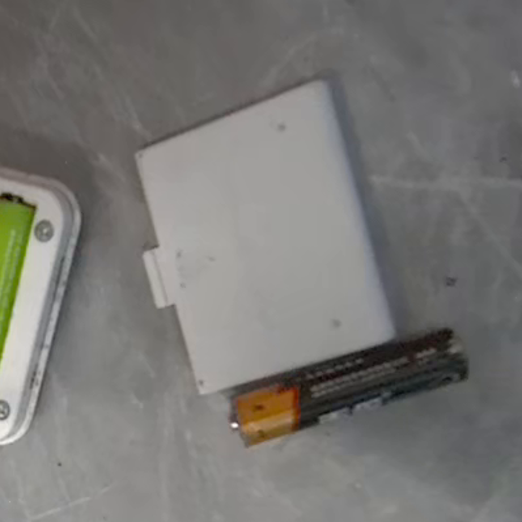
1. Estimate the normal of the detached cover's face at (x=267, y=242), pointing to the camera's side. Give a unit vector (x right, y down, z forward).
x=0.00, y=-0.05, z=-1.00
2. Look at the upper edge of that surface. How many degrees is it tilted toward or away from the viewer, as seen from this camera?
Away by 4°
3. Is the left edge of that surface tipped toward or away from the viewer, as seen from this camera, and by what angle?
Toward by 1°
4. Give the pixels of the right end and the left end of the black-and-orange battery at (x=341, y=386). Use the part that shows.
(x=463, y=348) and (x=231, y=421)
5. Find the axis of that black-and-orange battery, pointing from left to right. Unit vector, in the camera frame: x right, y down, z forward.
x=0.94, y=-0.31, z=0.10
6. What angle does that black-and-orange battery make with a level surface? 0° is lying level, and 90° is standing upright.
0°
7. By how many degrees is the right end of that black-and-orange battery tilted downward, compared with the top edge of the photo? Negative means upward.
-17
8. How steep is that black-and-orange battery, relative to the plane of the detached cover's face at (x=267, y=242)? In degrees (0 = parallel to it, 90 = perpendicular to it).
4°
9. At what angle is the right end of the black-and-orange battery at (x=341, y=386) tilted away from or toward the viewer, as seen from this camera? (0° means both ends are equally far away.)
Away by 8°
